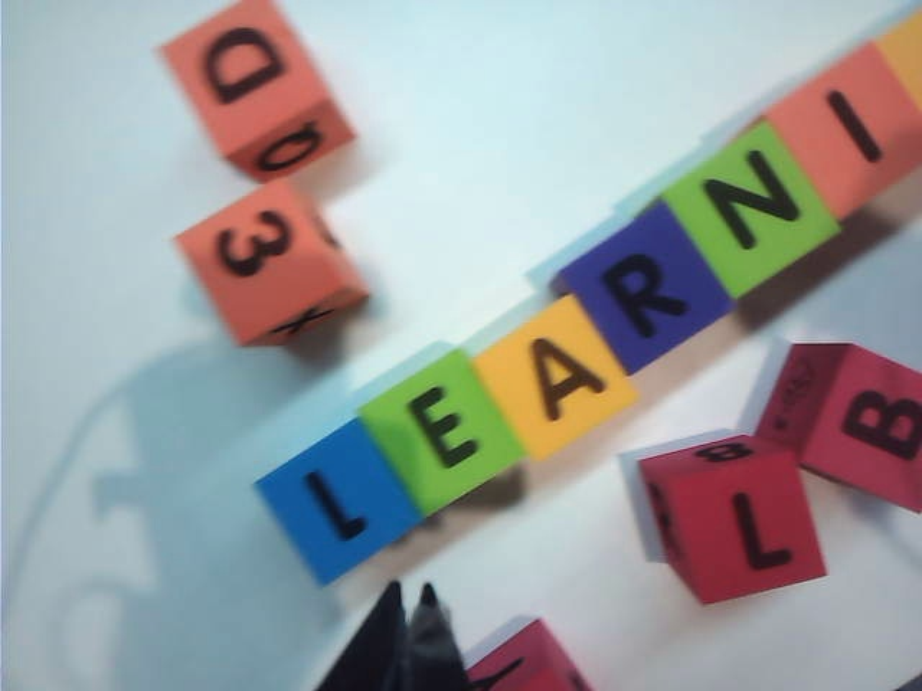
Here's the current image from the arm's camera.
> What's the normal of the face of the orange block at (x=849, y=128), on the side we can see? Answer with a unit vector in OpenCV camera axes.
(-0.04, 0.03, -1.00)
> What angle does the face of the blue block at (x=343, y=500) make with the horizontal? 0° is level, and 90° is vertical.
0°
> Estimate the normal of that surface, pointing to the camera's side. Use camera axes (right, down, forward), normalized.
(-0.06, 0.03, -1.00)
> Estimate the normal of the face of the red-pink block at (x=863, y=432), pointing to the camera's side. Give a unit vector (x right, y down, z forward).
(-0.05, 0.01, -1.00)
